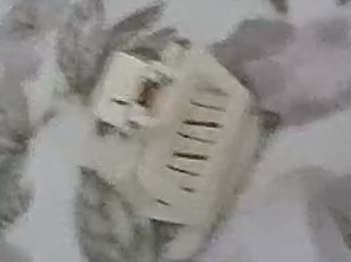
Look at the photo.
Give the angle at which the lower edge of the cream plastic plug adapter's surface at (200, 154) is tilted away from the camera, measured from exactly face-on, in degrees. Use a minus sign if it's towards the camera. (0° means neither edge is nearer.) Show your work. Normal (right, down, forward): [0.63, -0.01, -0.78]
Result: 0
